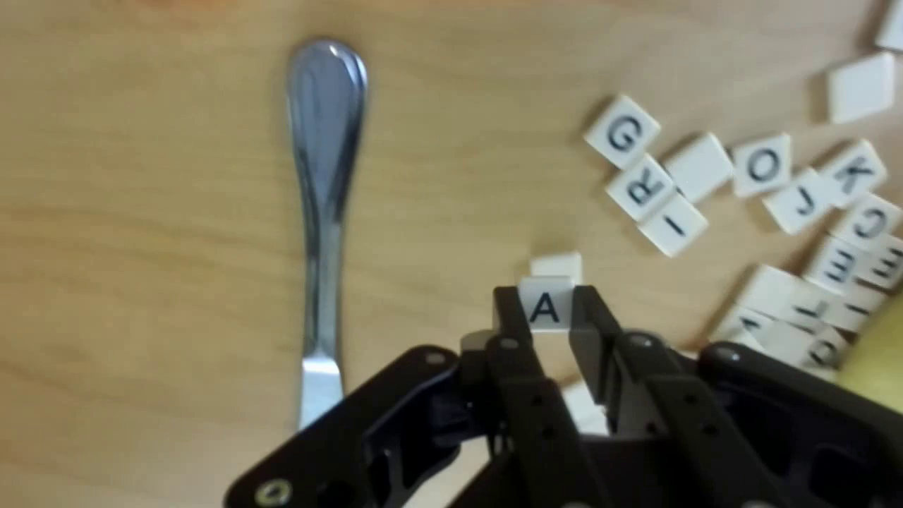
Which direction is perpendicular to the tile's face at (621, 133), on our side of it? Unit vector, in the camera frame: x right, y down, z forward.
x=0.01, y=0.38, z=-0.92
